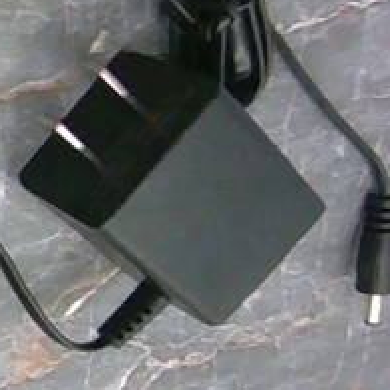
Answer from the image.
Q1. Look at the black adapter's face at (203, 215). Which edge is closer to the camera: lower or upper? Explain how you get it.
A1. Normal (right, down, forward): x=0.68, y=0.41, z=-0.61
Result: the upper edge

